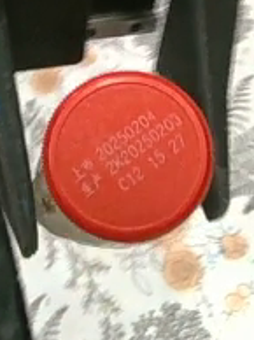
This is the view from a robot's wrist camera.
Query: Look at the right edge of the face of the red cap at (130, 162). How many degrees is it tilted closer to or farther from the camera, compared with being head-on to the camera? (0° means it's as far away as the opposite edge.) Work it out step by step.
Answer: Normal (right, down, forward): (0.03, -0.03, -1.00)
Result: 2° farther from the camera
